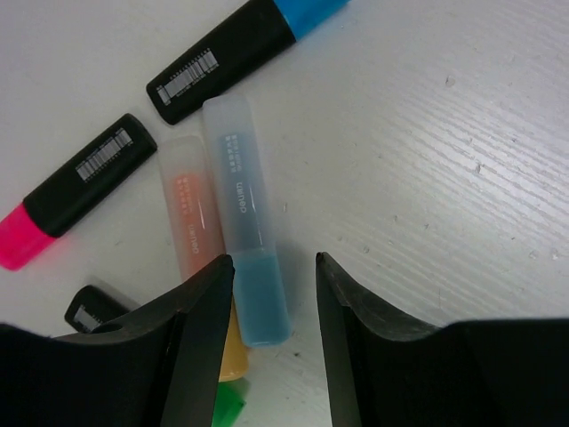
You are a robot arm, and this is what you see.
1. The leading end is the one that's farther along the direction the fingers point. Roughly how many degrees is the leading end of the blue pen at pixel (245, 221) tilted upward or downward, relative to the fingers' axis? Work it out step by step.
Ends: upper (223, 96); lower (268, 346)
Axis, lower to upper (right, down, forward): (-0.19, -0.97, 0.14)
Fingers: (0.00, -0.76, 0.65)
Result: 33 degrees up
